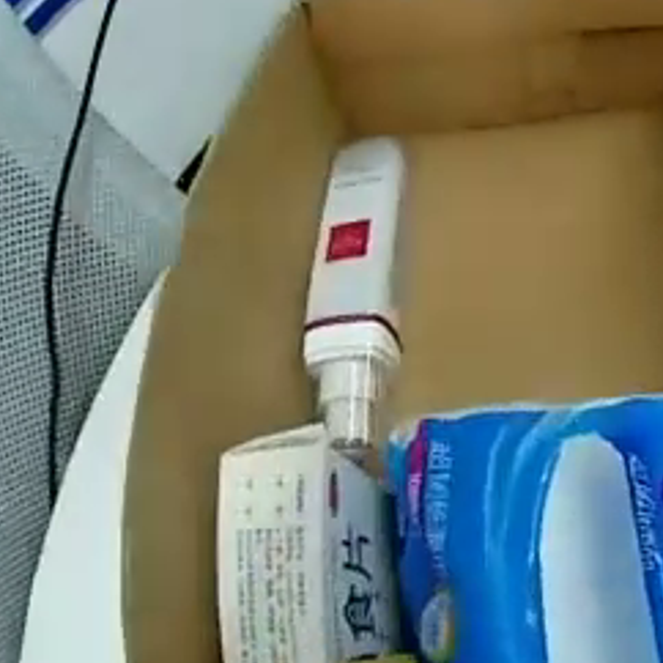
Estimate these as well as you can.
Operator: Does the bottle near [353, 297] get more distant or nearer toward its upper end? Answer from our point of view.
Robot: More distant
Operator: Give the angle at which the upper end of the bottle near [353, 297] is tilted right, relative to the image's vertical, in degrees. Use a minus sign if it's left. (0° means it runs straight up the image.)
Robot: 5
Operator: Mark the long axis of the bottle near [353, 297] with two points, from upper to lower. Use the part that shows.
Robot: [377, 137] and [346, 458]
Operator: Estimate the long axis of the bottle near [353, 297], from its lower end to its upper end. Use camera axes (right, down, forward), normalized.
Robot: [0.07, -0.91, 0.41]
